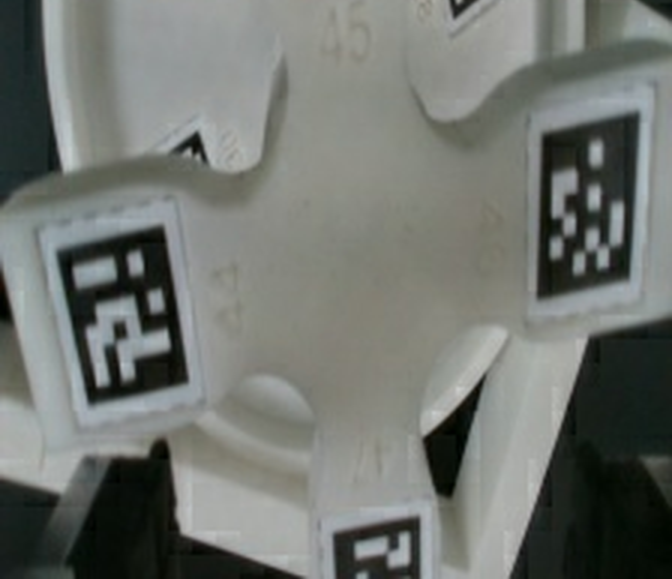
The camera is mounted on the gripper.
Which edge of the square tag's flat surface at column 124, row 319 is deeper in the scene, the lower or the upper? The lower edge
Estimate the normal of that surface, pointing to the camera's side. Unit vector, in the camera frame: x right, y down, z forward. (0.07, 0.41, -0.91)
